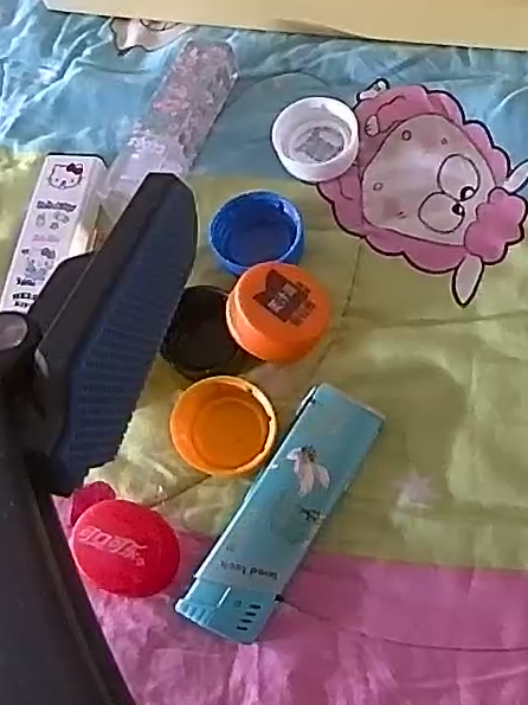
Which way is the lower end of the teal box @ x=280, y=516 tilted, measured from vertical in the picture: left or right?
left

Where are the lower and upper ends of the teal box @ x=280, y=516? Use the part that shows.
x=209, y=631 and x=349, y=396

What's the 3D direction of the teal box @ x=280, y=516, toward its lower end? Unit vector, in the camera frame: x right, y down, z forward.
x=-0.51, y=0.84, z=-0.20

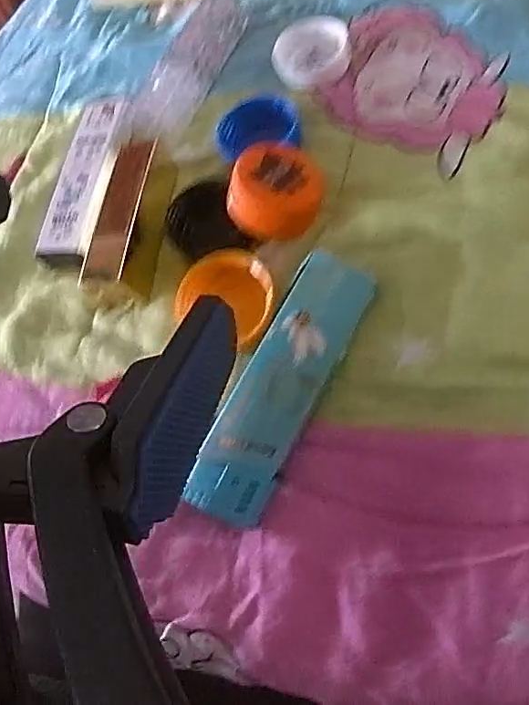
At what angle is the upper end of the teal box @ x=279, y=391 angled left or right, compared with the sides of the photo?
29 deg right

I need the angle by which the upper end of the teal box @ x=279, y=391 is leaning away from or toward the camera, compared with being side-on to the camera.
4 deg away from the camera

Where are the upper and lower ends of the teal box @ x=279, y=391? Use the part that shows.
x=348, y=264 and x=210, y=515

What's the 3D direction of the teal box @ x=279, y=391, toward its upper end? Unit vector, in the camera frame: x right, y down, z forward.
x=0.49, y=-0.86, z=0.12

